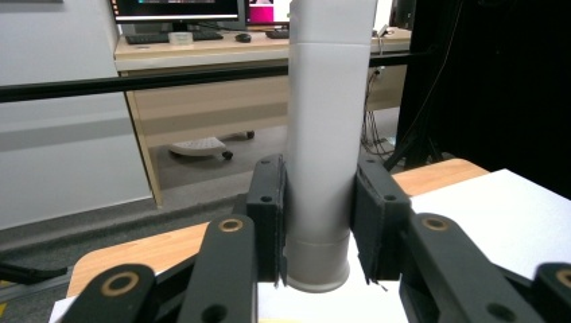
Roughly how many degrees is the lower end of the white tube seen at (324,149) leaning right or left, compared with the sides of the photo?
5° left
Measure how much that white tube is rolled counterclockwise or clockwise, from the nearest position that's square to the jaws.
2° clockwise
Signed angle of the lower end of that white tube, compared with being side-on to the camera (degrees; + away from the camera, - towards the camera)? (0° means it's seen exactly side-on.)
17
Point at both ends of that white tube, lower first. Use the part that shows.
(313,292) and (336,0)
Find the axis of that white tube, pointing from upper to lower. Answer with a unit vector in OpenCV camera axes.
x=-0.04, y=0.96, z=0.29
